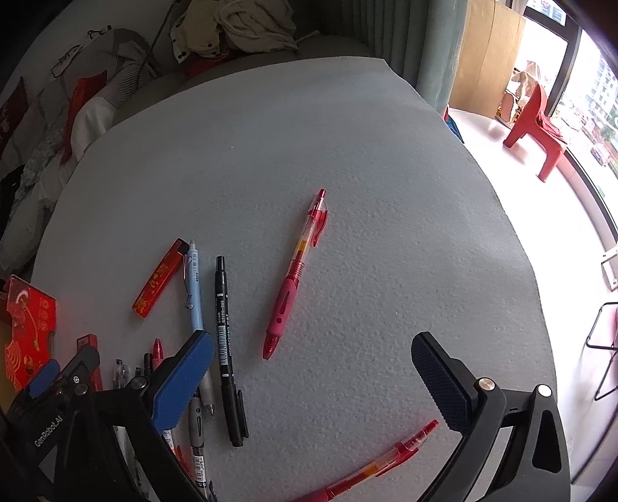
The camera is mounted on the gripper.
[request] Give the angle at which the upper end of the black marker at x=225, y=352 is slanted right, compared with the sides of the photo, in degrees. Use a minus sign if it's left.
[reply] -6
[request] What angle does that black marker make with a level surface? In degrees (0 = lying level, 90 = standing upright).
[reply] 0°
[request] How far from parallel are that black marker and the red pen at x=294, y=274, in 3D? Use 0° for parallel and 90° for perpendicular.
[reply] 28°
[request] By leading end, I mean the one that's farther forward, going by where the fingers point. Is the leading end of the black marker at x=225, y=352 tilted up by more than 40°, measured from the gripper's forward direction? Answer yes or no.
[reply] yes
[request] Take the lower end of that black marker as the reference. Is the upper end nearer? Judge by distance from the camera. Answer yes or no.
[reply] no
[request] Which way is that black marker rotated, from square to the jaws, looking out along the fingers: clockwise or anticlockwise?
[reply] anticlockwise
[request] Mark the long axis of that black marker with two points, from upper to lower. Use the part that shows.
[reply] x=220, y=256 and x=240, y=446
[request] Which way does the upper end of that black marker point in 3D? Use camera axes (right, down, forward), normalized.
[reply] x=-0.18, y=-0.86, z=0.49
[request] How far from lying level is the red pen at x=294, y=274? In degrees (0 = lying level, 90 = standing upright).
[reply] 1°
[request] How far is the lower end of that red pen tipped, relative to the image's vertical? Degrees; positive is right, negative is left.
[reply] -20
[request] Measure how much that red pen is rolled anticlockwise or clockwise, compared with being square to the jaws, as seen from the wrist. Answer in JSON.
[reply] {"direction": "clockwise", "degrees": 22}
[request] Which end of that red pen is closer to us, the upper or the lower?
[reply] lower
